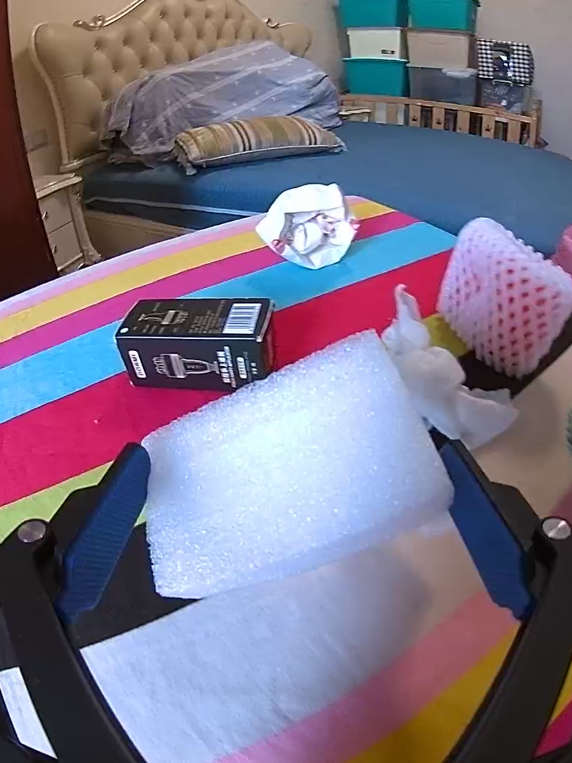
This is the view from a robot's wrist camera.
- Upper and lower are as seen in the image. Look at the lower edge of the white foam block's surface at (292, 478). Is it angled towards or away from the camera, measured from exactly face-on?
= towards
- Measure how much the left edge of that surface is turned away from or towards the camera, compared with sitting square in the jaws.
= away by 18 deg
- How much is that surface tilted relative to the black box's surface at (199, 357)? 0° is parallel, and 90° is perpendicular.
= 66 deg
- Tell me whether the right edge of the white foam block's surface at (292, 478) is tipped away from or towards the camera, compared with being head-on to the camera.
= towards
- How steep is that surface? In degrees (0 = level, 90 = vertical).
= 27 deg
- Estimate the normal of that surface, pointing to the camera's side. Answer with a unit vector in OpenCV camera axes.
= x=-0.32, y=-0.39, z=-0.87
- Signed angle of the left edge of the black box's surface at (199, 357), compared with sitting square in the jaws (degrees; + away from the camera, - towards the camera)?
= 5
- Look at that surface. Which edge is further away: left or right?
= left
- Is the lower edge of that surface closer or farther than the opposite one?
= farther
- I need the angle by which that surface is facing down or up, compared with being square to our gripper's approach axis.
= down by 21 deg
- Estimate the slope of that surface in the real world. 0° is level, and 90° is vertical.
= 89 deg
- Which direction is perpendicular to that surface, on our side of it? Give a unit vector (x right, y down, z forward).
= x=-0.10, y=0.66, z=-0.74
